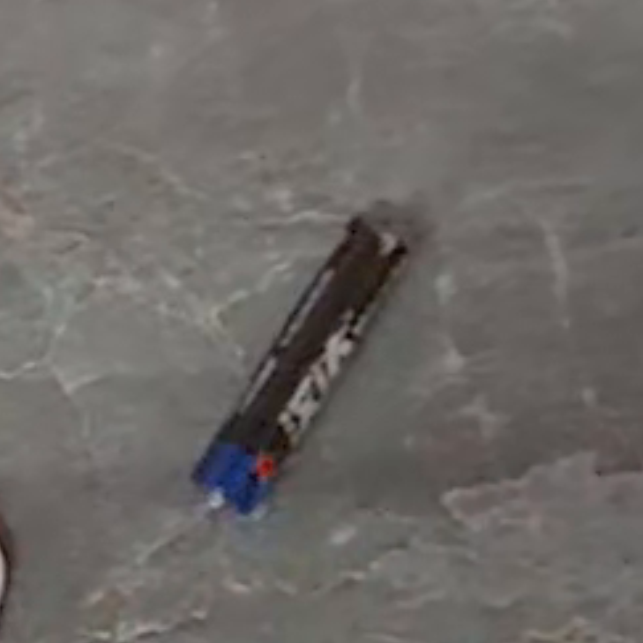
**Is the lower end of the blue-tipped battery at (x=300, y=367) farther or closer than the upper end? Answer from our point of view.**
closer

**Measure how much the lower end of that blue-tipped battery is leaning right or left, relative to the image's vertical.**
31 deg left

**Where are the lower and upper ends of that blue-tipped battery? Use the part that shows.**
(x=218, y=506) and (x=386, y=223)

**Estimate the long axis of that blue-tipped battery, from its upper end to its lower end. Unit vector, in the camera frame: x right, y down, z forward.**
x=-0.50, y=0.84, z=-0.20

